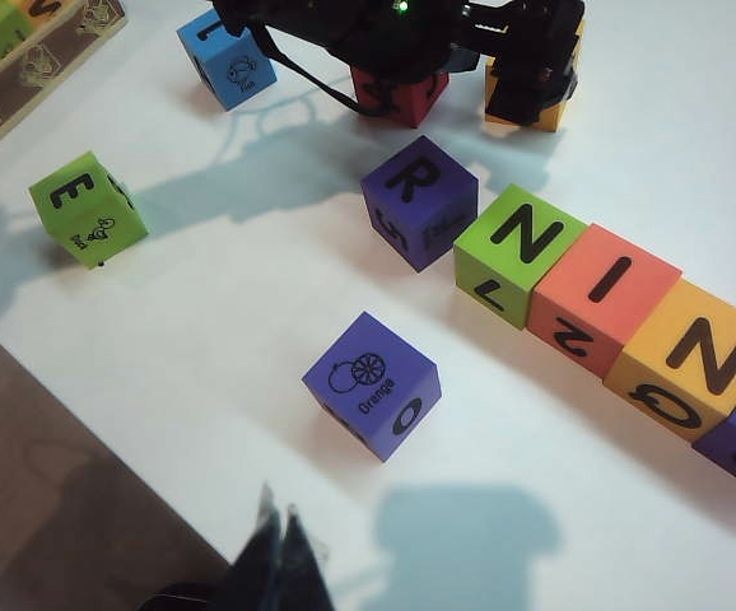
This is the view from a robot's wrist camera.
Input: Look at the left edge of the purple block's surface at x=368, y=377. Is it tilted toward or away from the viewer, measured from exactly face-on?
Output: away
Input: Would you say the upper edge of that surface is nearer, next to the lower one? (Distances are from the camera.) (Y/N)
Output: N
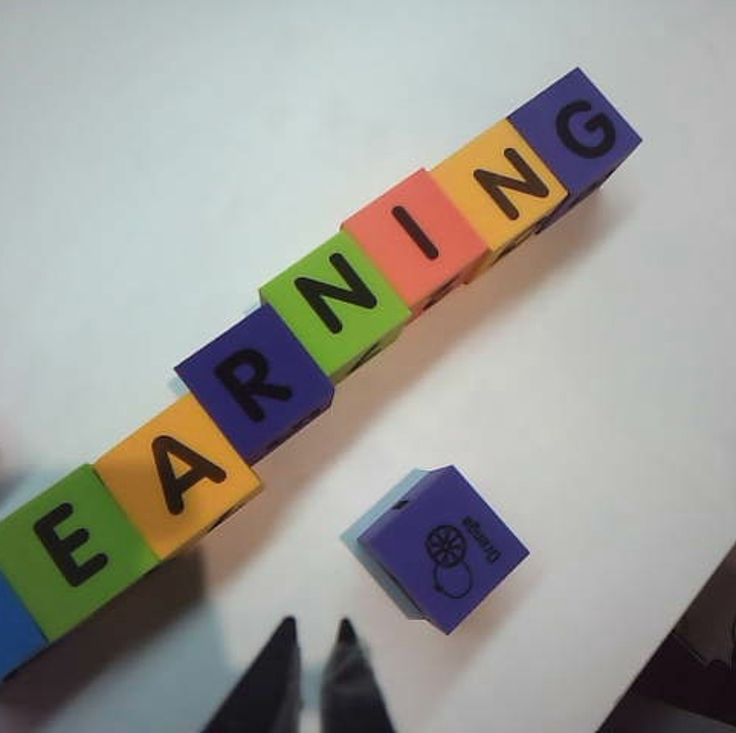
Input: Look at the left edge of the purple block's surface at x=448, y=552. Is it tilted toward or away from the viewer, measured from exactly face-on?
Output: toward
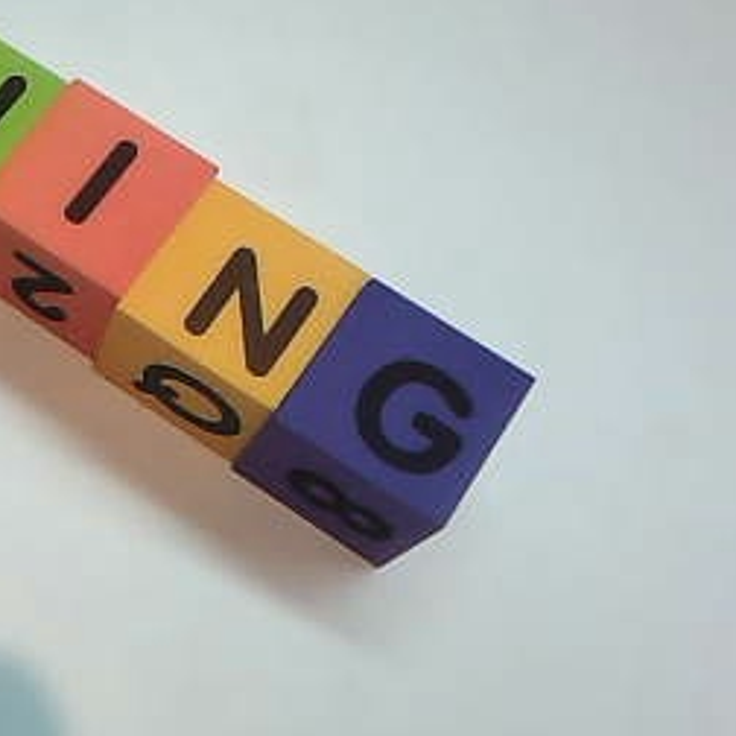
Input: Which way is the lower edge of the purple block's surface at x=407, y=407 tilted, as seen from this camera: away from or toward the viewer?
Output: toward
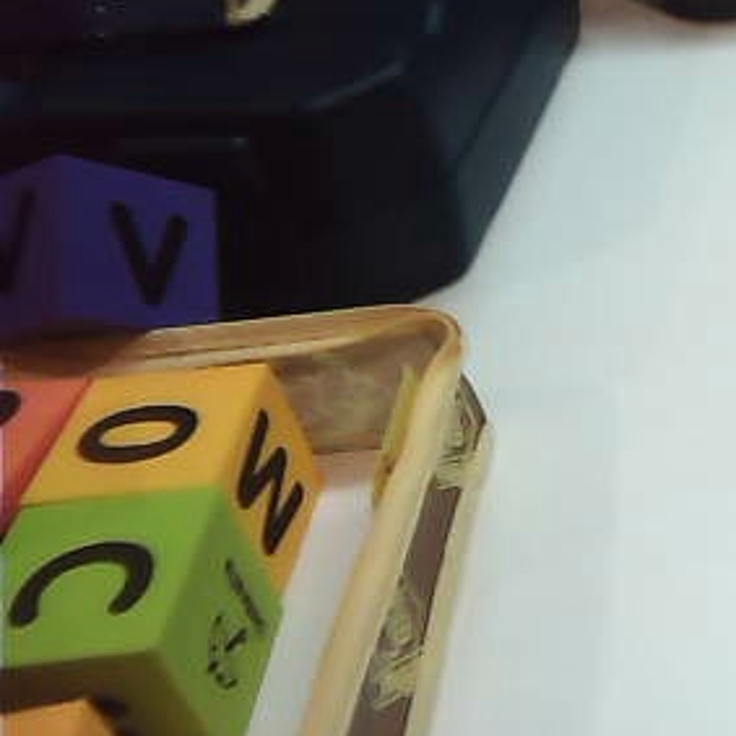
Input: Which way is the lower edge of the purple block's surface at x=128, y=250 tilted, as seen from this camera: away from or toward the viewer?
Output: toward
